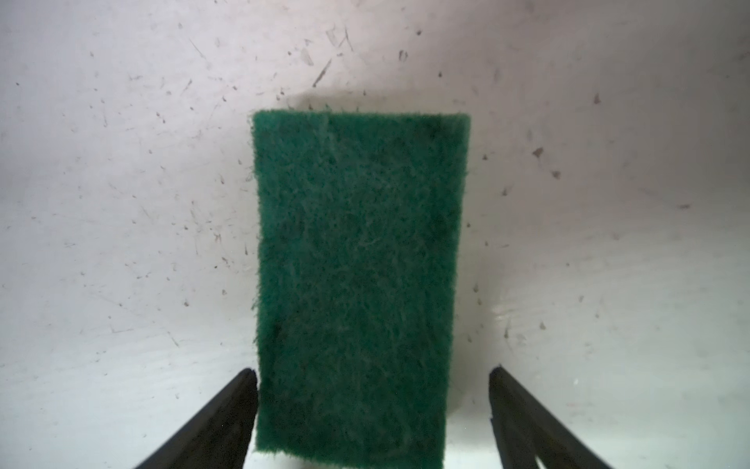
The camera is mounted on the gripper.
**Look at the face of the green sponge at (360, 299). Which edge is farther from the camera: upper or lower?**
lower

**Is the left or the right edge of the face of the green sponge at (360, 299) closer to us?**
right

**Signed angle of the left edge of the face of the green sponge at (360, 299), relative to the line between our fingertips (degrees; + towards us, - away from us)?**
-7

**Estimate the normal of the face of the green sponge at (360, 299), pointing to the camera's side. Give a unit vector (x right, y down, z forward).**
x=-0.11, y=0.11, z=-0.99

